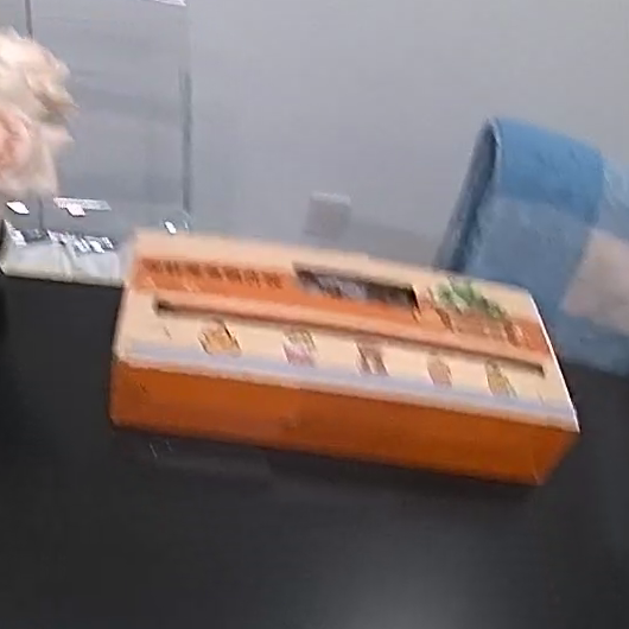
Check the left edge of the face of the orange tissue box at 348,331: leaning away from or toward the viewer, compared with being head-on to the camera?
toward the viewer
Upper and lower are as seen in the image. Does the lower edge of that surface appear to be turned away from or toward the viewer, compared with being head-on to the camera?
toward the viewer
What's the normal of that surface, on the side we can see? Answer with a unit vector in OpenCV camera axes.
x=0.23, y=-0.73, z=-0.64
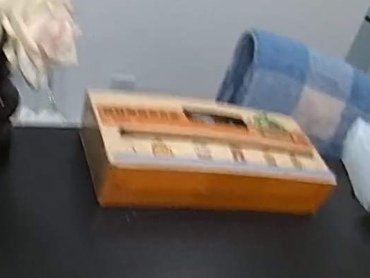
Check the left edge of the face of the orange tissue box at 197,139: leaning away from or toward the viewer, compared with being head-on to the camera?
toward the viewer
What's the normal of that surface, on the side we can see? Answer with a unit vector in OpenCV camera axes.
x=0.33, y=-0.76, z=-0.56
